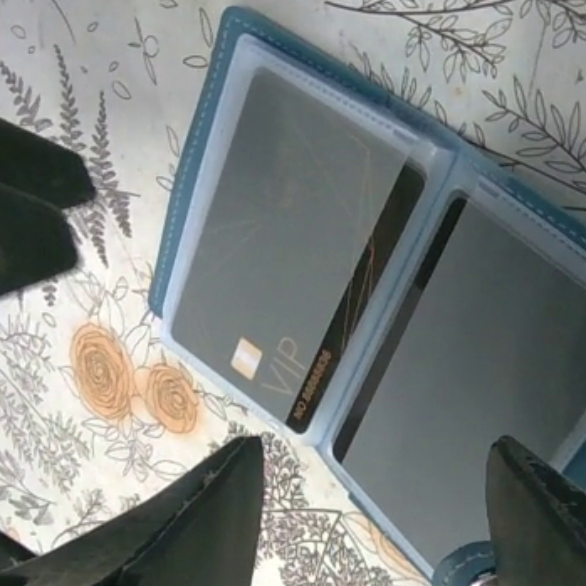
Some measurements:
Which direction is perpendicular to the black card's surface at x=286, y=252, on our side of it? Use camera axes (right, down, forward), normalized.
(-0.60, 0.17, -0.78)

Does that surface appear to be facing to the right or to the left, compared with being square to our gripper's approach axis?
left

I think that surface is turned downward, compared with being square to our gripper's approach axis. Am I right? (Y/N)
N

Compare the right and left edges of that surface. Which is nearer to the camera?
right

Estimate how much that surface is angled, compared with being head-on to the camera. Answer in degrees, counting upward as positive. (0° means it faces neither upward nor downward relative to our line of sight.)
-9

